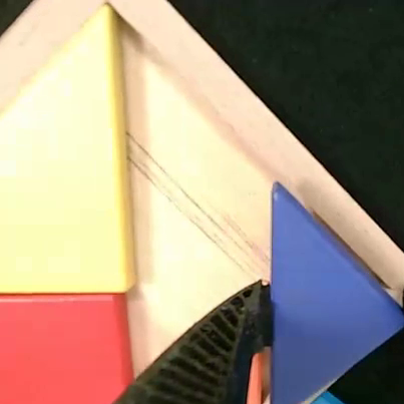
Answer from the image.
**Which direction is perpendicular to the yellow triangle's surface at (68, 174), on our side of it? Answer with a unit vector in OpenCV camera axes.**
x=-0.11, y=0.18, z=-0.98

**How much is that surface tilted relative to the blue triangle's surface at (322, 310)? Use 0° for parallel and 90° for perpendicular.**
12°

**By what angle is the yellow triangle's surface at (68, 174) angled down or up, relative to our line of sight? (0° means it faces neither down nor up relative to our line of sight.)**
down by 8°

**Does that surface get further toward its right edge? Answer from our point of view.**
no

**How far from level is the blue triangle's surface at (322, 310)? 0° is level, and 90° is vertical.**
12°

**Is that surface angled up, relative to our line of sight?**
no

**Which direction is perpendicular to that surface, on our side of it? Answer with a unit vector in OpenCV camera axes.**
x=-0.31, y=0.16, z=-0.94

